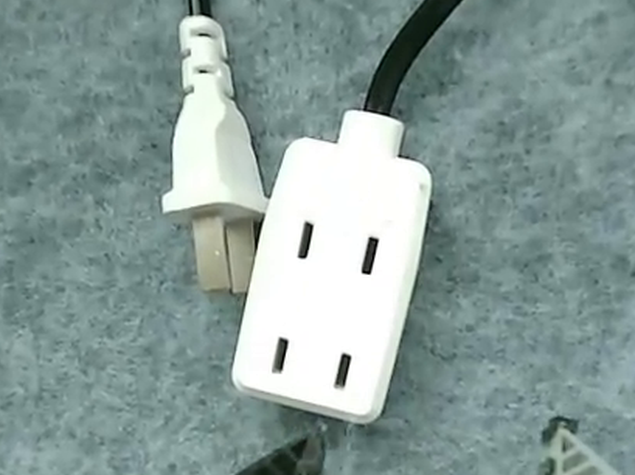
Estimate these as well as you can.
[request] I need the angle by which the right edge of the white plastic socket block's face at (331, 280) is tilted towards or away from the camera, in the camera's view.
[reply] 8° towards the camera
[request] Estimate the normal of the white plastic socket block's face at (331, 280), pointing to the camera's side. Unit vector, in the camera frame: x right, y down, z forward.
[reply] (-0.16, -0.04, -0.99)
